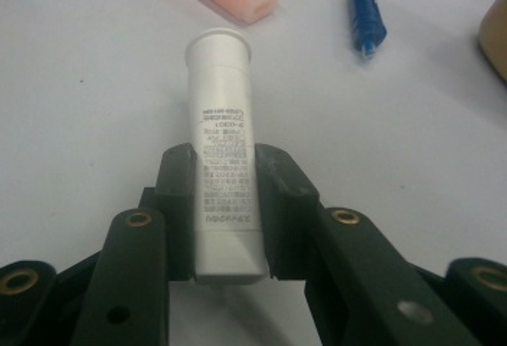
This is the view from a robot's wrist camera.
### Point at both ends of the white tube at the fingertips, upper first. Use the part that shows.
(218, 29) and (231, 283)

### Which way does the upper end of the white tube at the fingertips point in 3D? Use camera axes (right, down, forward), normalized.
(-0.08, -0.93, 0.37)

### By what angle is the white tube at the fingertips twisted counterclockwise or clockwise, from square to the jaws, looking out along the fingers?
1 degree counterclockwise

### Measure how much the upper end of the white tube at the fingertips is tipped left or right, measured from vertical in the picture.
3 degrees left

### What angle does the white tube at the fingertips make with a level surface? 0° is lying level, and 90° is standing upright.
9 degrees

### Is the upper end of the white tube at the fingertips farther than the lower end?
yep

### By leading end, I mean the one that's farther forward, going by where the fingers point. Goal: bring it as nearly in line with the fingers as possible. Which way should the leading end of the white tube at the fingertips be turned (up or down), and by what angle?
turn it 50 degrees down

